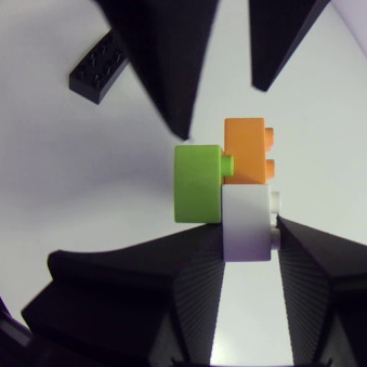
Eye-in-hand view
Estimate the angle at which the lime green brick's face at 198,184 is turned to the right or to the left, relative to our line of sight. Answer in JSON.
{"direction": "left", "degrees": 11}
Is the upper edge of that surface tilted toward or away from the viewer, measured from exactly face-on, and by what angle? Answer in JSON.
{"direction": "away", "degrees": 2}
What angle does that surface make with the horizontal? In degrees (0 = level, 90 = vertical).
37 degrees.
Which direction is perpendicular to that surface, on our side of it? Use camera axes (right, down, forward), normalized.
[-0.24, -0.03, -0.97]
